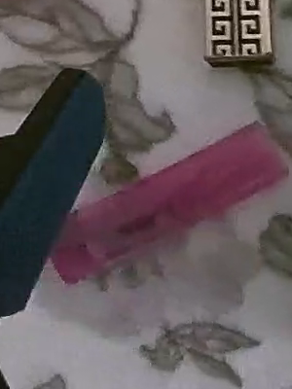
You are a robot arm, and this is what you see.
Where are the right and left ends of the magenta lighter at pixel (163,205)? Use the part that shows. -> (277,145) and (48,259)
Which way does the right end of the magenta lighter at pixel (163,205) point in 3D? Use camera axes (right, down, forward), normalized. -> x=0.86, y=-0.46, z=-0.21
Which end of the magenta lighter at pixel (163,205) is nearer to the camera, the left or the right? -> The right end.
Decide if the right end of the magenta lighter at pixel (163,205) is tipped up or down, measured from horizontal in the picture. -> Up.
